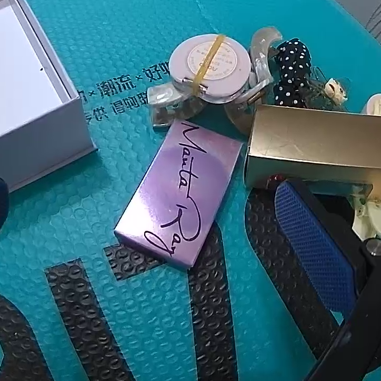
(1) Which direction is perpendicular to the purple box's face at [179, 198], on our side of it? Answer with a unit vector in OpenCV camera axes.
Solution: [0.12, -0.34, -0.93]
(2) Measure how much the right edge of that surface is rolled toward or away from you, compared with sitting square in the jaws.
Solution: toward by 2 degrees
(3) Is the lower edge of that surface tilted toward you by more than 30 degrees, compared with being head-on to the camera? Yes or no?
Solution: no
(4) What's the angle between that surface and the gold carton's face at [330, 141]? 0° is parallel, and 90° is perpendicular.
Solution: 15 degrees
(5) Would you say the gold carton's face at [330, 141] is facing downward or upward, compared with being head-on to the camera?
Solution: up
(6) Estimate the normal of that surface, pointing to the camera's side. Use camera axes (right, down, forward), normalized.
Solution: [-0.11, -0.45, -0.89]
